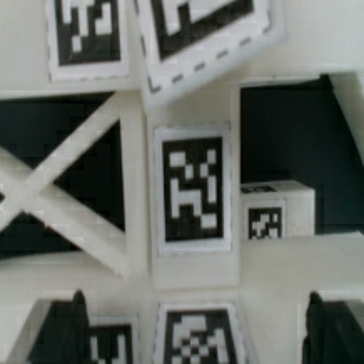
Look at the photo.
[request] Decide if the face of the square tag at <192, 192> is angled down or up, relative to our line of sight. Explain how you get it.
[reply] Normal (right, down, forward): x=-0.03, y=0.15, z=-0.99
Result: down
